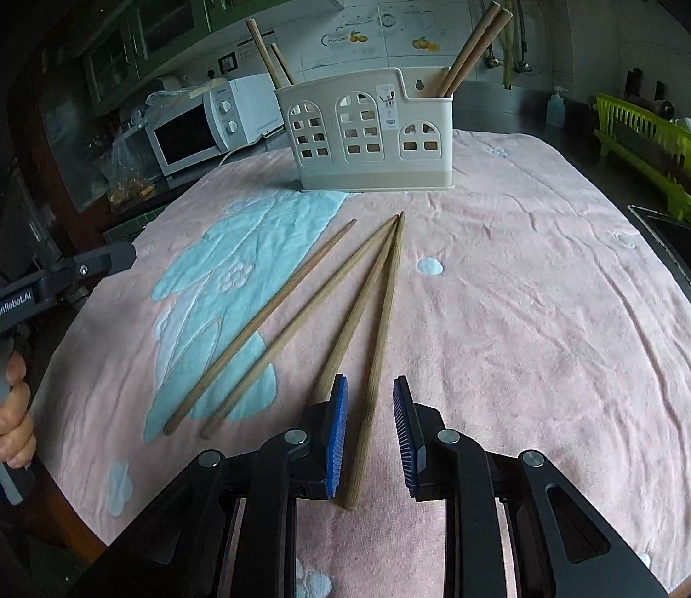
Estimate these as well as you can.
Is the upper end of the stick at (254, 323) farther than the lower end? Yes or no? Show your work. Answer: Ends: upper (356, 220); lower (165, 433)
Axis, lower to upper (right, down, forward): x=0.55, y=-0.67, z=0.50
Result: yes
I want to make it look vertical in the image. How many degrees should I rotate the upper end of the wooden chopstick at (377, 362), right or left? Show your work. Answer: Ends: upper (402, 212); lower (349, 510)
Result: turn it 10 deg left
